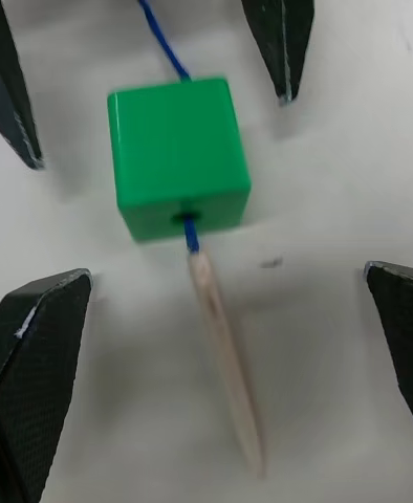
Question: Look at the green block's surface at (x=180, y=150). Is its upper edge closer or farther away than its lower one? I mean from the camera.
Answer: farther away

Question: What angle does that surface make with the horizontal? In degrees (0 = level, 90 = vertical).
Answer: 3 deg

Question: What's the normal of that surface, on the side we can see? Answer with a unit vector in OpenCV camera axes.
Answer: [0.06, -0.26, -0.97]

